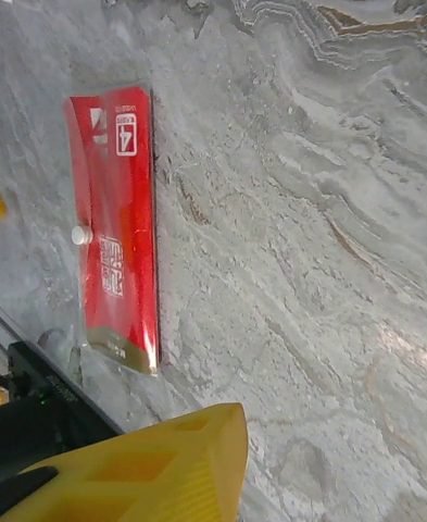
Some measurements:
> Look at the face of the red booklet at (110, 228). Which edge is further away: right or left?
left
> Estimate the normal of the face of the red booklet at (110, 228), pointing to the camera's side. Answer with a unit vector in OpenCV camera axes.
(-0.79, 0.10, -0.60)
